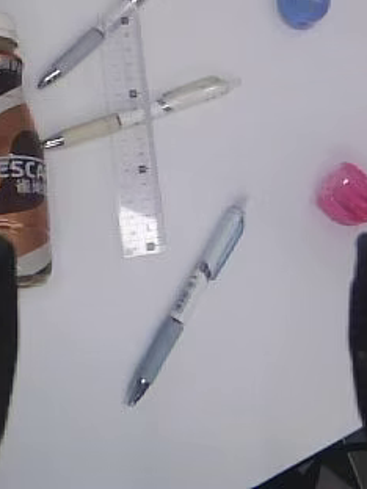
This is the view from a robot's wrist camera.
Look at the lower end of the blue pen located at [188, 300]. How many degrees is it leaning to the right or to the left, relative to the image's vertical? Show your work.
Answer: Ends: lower [128, 404]; upper [244, 204]
Result: Left by 30°.
